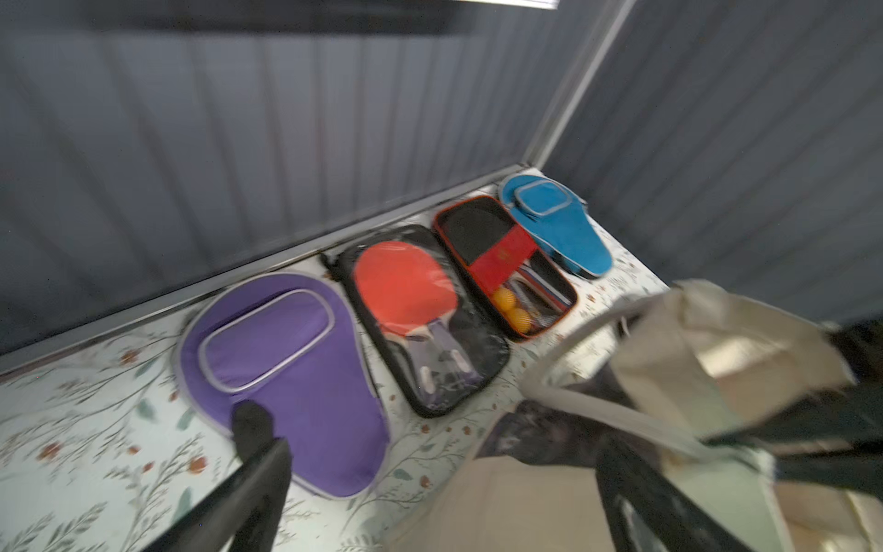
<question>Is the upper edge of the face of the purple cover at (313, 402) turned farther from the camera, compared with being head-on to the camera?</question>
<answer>Yes</answer>
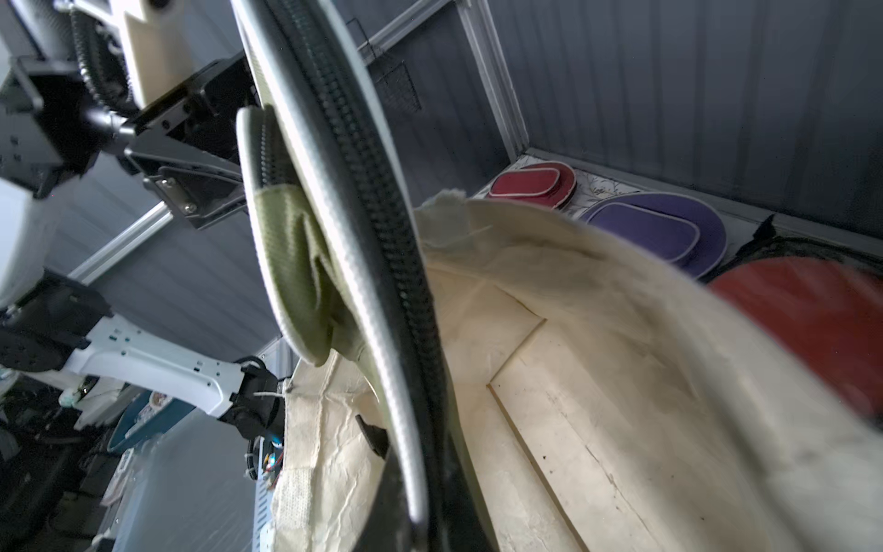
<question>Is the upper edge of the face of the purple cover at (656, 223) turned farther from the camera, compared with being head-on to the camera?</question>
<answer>Yes</answer>
